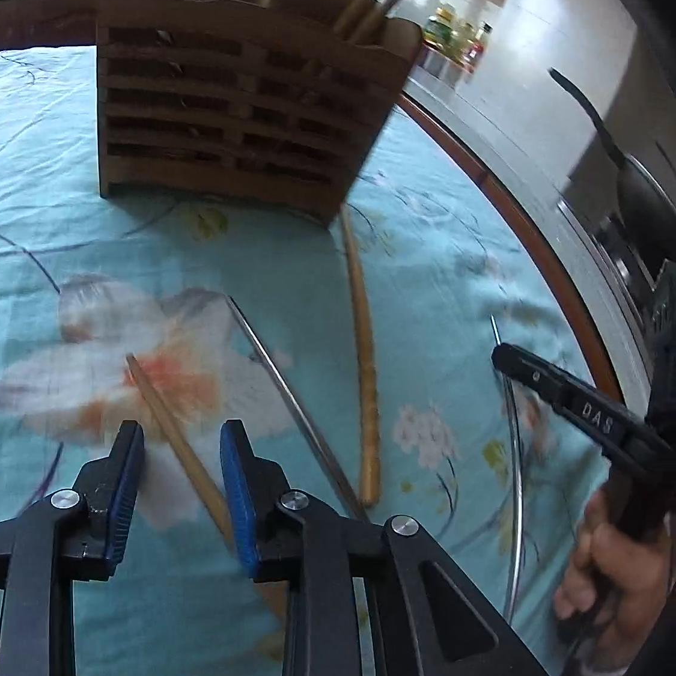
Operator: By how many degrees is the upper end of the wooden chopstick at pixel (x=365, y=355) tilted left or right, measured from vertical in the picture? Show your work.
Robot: Ends: upper (x=342, y=205); lower (x=368, y=506)
Result: left by 5°
